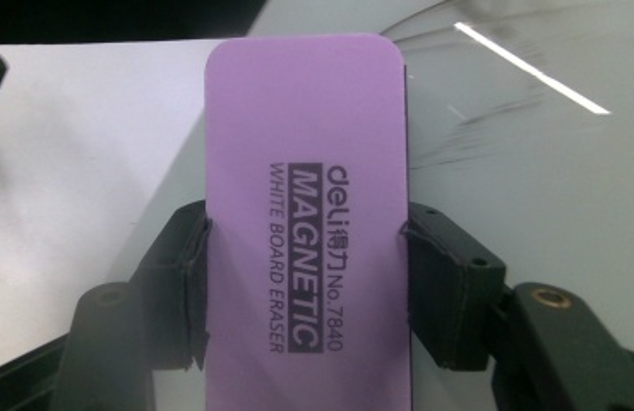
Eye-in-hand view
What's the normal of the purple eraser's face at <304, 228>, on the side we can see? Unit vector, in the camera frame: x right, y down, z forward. x=0.03, y=-0.02, z=-1.00
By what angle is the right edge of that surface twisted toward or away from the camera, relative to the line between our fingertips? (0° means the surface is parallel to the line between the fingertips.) 6 deg toward.
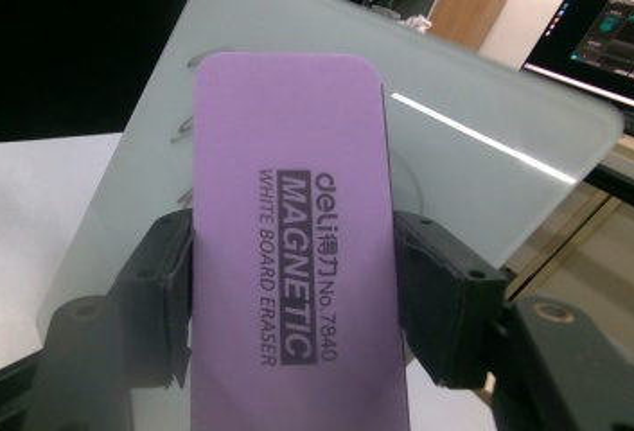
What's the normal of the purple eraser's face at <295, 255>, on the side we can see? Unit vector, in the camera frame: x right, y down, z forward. x=0.14, y=-0.13, z=-0.98
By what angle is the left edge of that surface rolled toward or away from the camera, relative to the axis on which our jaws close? 1 deg away.
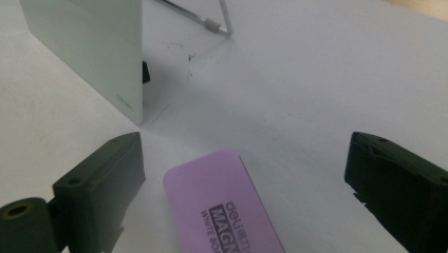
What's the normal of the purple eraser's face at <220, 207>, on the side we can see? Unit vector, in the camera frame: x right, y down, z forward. x=-0.05, y=-0.53, z=-0.85
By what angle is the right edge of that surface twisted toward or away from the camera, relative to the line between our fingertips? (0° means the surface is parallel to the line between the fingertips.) 3 deg toward.
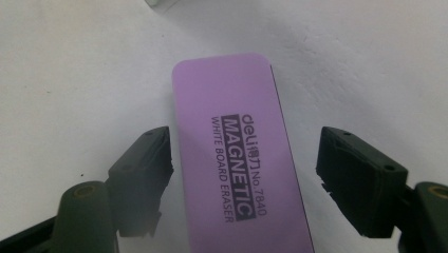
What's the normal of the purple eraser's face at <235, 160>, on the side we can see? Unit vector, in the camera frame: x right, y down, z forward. x=0.02, y=-0.26, z=-0.97
